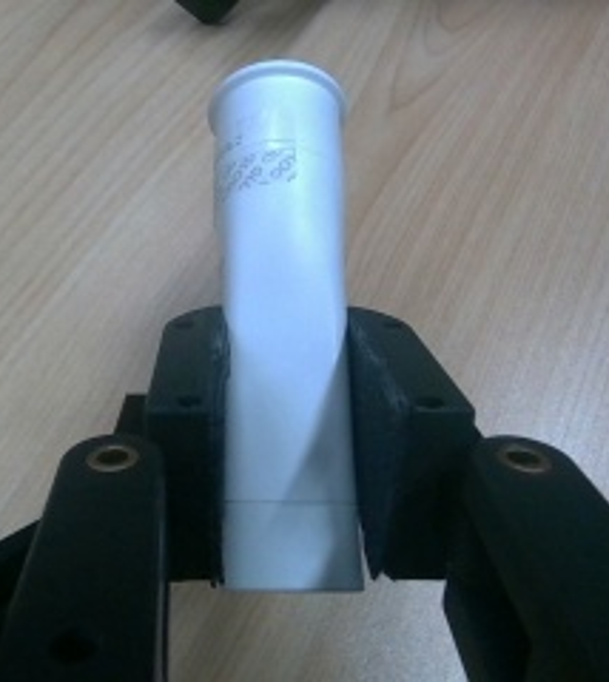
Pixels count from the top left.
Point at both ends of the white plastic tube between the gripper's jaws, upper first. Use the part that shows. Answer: (278,60) and (293,590)
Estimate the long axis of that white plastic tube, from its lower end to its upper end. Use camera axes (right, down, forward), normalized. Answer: [-0.03, -0.97, 0.25]
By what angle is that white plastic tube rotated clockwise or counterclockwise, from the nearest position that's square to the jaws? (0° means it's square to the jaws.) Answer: 0 degrees
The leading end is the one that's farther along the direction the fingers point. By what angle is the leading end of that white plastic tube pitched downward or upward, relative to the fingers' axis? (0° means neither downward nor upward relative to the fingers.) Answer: upward by 57 degrees
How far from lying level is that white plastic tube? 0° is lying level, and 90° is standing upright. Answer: 13 degrees
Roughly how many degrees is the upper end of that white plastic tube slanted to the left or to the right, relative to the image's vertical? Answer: to the left by 2 degrees
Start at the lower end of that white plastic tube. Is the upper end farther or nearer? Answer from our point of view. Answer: farther
